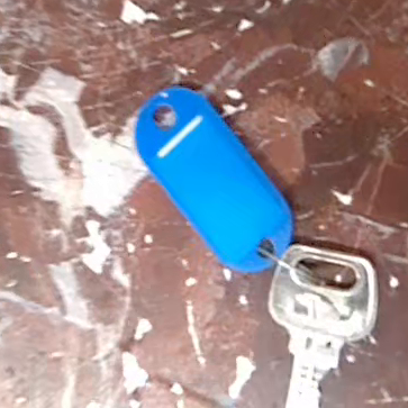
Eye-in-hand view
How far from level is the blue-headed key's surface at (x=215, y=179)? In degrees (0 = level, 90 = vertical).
3 degrees
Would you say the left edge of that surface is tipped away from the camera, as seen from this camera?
yes
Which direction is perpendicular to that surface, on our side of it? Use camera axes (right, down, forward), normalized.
[-0.20, 0.10, -0.98]
